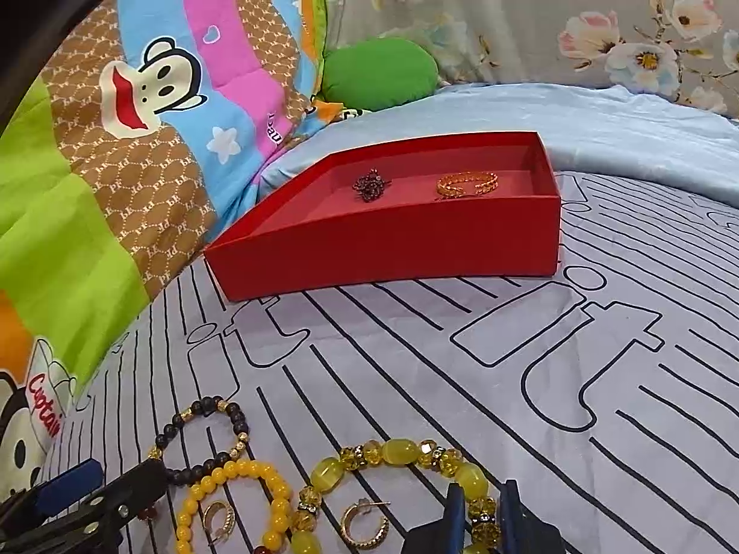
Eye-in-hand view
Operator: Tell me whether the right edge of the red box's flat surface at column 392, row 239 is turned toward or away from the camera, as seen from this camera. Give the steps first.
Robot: Normal (right, down, forward): (-0.28, 0.57, -0.77)
Result: toward
